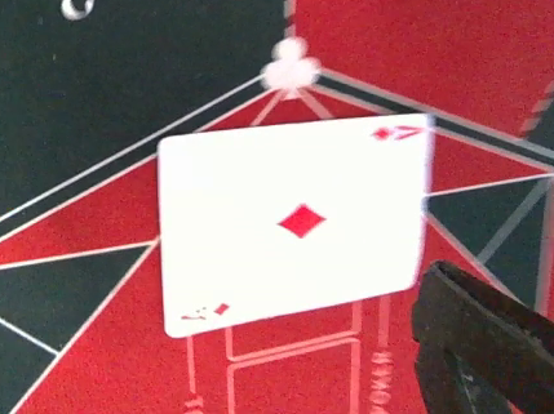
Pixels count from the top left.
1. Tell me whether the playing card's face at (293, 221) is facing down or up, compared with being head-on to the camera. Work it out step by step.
Normal (right, down, forward): (0.41, 0.39, -0.82)
Result: Down
